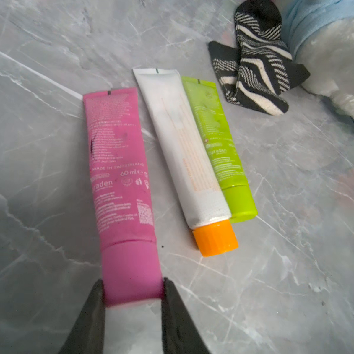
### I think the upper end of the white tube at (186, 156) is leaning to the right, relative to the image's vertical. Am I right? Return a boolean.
false

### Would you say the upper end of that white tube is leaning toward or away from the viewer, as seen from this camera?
away

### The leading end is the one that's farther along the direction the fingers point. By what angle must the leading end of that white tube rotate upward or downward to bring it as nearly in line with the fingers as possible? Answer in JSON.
{"turn": "down", "degrees": 41}

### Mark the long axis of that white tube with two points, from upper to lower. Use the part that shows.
(151, 59) and (219, 253)

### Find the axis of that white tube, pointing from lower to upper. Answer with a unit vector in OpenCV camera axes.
(-0.30, -0.90, 0.31)

